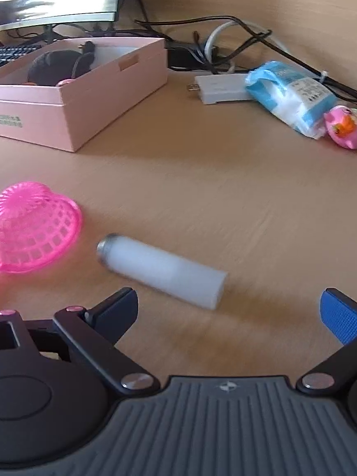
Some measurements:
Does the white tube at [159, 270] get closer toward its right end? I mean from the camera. yes
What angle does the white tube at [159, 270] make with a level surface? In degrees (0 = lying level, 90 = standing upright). 1°
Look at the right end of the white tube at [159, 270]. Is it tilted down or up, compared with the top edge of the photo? down
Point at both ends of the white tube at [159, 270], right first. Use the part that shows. [222, 294] and [97, 243]
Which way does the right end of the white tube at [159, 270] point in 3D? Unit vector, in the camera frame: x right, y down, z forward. (0.89, 0.31, -0.34)
